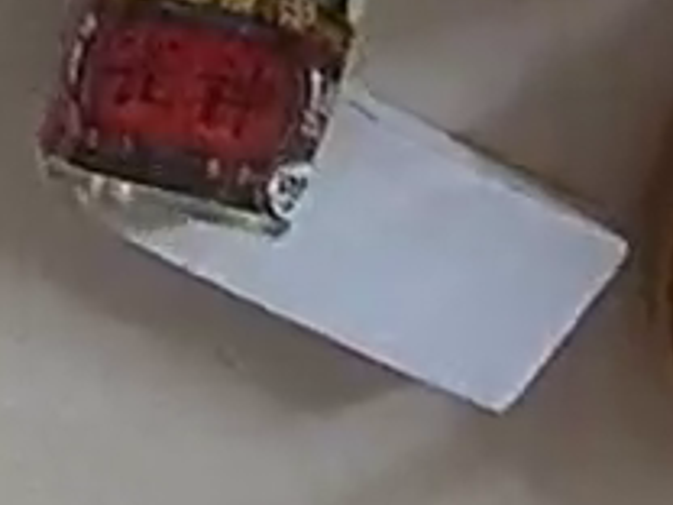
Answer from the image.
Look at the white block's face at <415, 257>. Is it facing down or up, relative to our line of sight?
Down.
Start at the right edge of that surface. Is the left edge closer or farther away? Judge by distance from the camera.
Closer.
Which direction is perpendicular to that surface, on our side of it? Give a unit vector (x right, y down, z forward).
(0.17, 0.40, -0.90)
